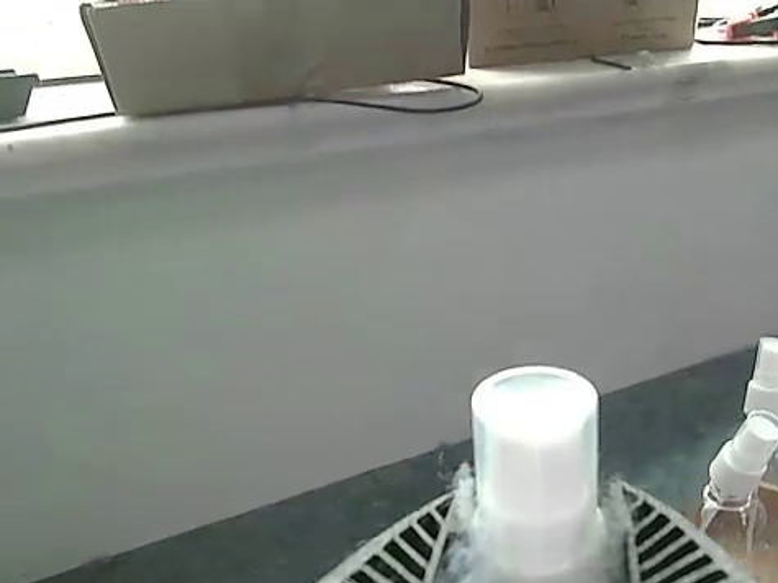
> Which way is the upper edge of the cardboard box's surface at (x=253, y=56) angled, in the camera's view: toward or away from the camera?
Toward the camera
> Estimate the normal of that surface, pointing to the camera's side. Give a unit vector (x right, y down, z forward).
x=0.22, y=0.53, z=-0.82
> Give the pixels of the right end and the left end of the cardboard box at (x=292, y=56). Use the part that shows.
(x=469, y=41) and (x=96, y=73)
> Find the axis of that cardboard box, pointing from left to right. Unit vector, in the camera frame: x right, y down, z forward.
x=0.97, y=-0.19, z=0.14
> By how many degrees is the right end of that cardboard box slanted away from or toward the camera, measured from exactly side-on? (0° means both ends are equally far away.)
Away from the camera by 5 degrees
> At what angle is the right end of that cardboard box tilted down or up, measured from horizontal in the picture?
Up by 5 degrees
